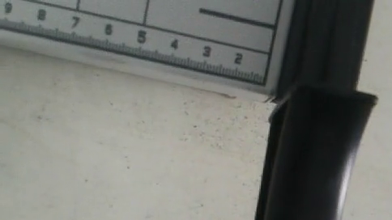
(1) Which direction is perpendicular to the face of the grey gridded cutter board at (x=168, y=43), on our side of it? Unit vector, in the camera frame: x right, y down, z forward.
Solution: x=-0.09, y=-0.04, z=-0.99
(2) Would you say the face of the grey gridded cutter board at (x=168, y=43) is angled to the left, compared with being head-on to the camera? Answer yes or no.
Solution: Yes
